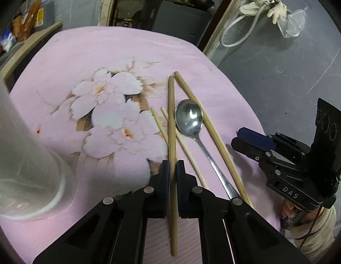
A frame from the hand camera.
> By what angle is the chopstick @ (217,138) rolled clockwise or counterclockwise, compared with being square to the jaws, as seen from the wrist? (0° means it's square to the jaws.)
counterclockwise by 29 deg
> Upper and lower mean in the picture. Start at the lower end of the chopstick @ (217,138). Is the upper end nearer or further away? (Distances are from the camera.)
further away
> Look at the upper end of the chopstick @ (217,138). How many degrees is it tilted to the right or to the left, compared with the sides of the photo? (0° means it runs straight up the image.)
to the left by 29 deg
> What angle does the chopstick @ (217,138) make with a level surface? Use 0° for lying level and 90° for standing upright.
1 deg
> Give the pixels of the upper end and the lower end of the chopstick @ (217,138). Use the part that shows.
(175,71) and (249,208)
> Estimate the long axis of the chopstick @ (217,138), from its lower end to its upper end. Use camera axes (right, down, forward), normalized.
(-0.39, -0.85, 0.35)
